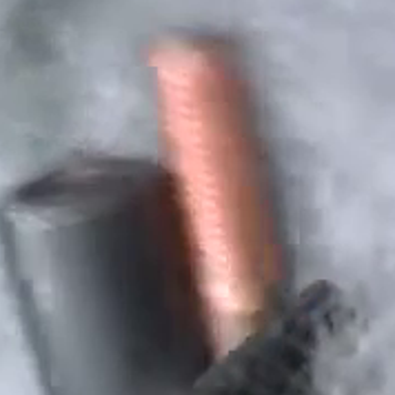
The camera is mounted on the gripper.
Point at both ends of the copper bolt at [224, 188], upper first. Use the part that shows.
[193, 33] and [256, 343]
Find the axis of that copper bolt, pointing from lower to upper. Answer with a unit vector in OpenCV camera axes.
[-0.20, -0.94, -0.26]
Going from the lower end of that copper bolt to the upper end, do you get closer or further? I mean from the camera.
Closer
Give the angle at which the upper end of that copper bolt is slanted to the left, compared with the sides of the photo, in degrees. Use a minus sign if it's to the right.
11
